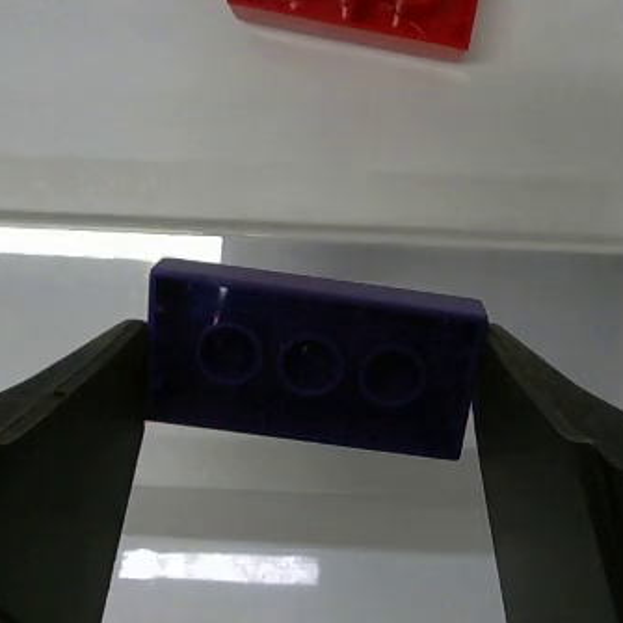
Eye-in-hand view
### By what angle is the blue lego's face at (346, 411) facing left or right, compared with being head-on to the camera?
Left by 3 degrees.

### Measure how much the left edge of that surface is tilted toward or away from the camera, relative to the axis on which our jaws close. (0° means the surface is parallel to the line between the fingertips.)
Away by 2 degrees.

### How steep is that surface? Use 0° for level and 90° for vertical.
11 degrees.

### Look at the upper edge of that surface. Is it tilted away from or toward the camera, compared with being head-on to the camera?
Toward.

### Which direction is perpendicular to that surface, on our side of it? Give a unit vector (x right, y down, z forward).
(-0.09, 0.33, -0.94)

